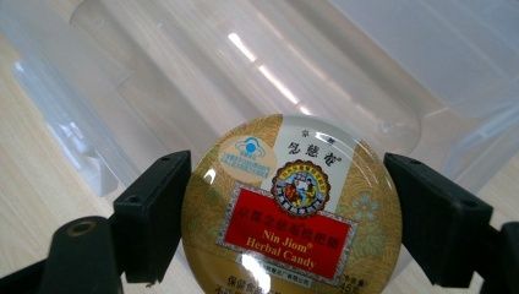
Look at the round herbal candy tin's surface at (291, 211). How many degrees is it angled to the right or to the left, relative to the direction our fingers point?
4 deg left

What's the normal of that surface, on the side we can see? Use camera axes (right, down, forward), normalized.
x=-0.06, y=-0.07, z=-1.00

